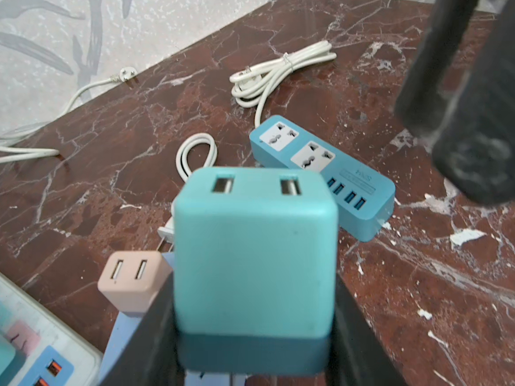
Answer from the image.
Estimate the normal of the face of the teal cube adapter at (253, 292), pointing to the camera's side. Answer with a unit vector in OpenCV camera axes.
(-0.03, 0.35, -0.94)

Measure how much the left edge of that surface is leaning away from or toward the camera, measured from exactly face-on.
away by 3 degrees

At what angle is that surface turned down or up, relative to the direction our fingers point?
up by 19 degrees

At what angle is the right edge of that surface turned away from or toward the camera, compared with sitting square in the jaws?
toward by 2 degrees

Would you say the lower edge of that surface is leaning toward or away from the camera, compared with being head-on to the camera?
away

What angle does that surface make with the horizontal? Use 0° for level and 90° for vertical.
58 degrees

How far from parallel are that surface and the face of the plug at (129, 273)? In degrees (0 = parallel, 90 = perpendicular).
57 degrees

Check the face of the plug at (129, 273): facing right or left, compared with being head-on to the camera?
left

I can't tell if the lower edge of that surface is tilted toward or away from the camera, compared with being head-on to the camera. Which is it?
toward

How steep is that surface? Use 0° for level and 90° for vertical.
1 degree

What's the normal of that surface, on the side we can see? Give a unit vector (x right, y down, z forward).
(-0.19, -0.59, -0.79)

